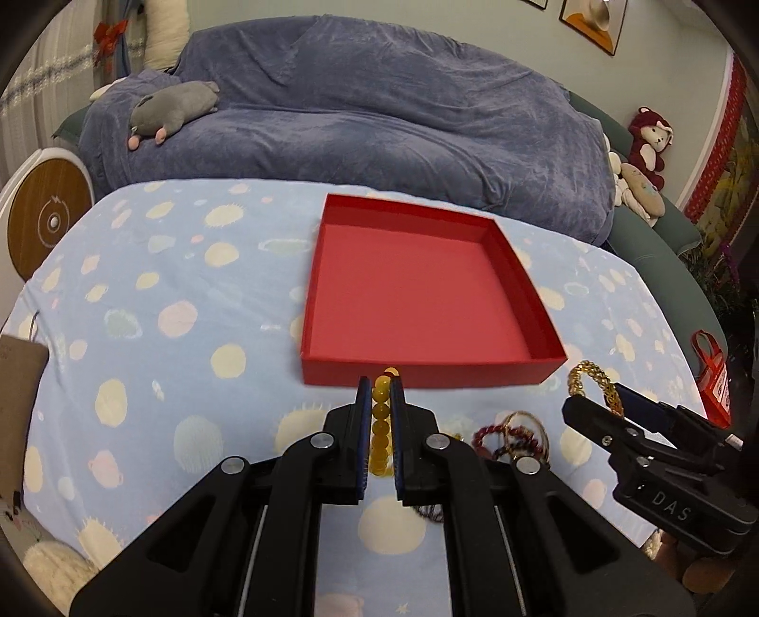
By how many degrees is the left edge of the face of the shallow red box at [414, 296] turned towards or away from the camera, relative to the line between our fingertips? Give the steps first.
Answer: Normal (right, down, forward): x=0.17, y=-0.64, z=-0.75
Line between the fingertips: x=1.00, y=0.01, z=0.01
Result: 9 deg towards the camera
